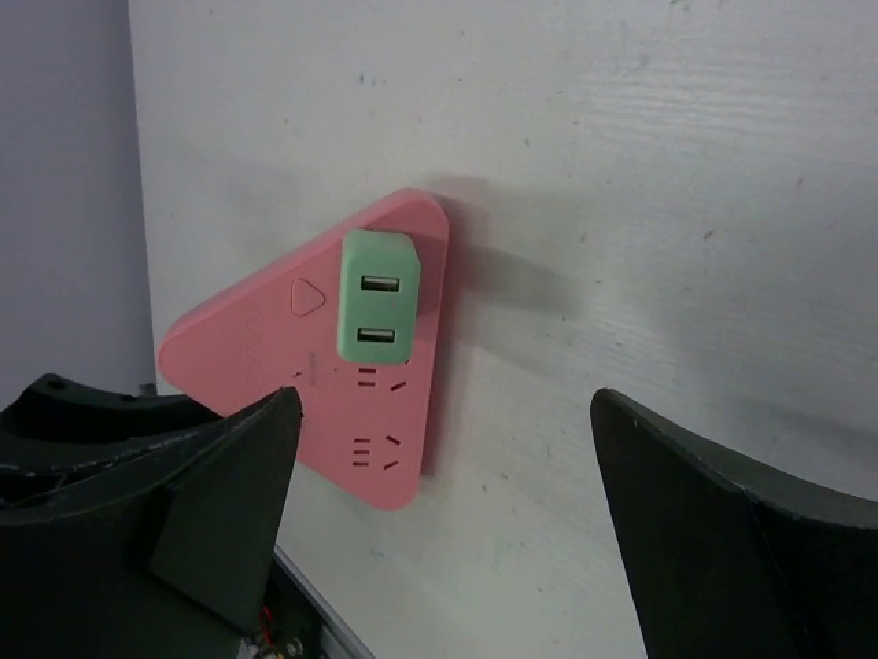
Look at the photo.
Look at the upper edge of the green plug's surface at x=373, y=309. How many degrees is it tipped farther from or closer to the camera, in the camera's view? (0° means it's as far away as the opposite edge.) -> 17 degrees closer to the camera.
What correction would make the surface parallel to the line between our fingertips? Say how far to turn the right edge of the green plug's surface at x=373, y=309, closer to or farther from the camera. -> Turn it 9 degrees closer to the camera.
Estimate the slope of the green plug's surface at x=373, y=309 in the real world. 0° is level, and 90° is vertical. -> 55 degrees.
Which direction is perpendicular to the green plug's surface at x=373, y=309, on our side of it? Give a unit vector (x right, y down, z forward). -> [0.14, 0.32, -0.94]
